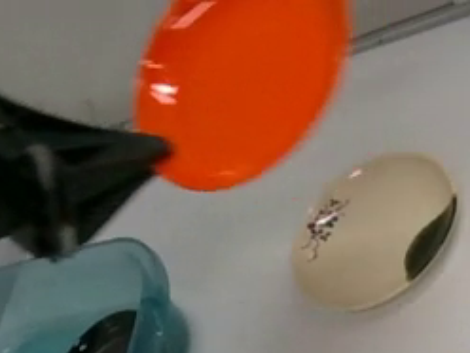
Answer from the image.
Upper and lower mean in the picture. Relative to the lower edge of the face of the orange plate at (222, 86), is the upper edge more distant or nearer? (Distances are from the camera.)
more distant
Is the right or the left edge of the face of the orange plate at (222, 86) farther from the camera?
left
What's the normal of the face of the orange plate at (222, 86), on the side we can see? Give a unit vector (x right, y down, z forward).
x=-0.60, y=-0.30, z=-0.75
